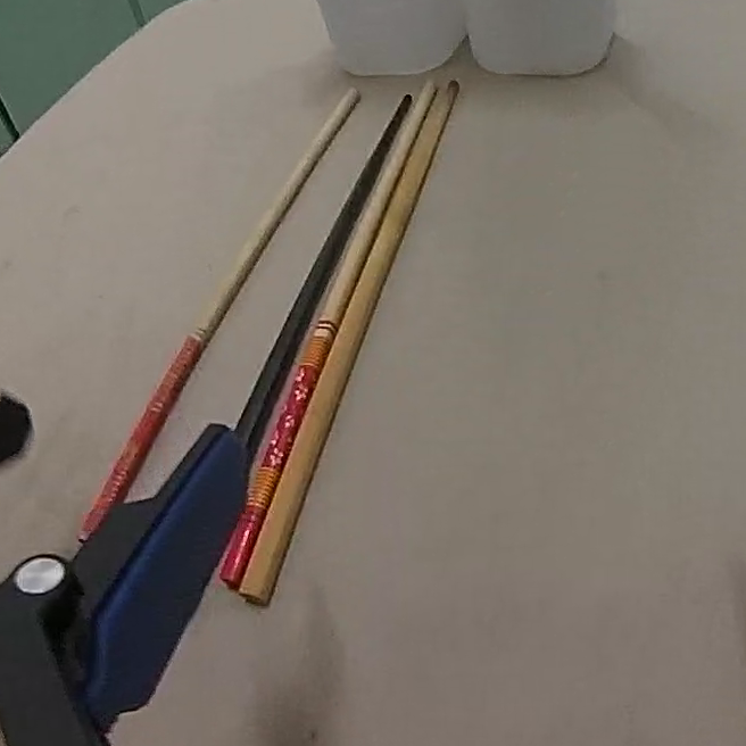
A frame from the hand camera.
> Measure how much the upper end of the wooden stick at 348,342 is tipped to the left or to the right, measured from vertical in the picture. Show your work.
Ends: upper 456,83; lower 253,603
Result: right by 21 deg
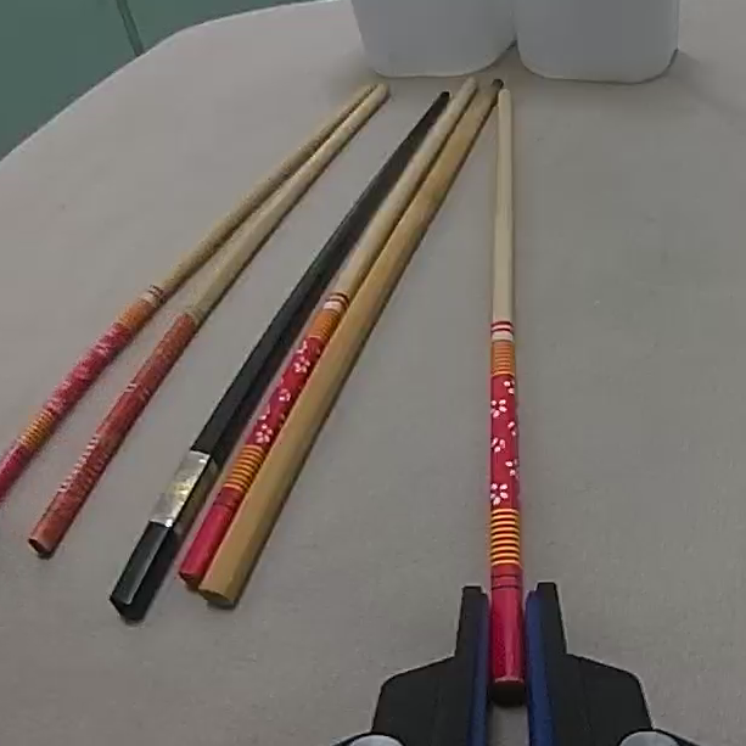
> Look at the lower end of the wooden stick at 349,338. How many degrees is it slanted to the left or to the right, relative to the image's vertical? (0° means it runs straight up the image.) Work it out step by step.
Ends: lower 217,604; upper 498,82
Result: left by 28 deg
